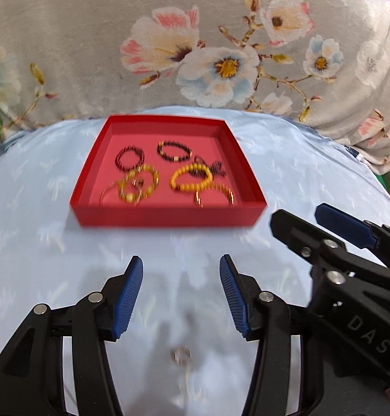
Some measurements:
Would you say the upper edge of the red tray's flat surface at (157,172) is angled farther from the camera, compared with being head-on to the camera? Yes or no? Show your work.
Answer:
Normal (right, down, forward): [0.16, -0.63, -0.76]
Result: Yes
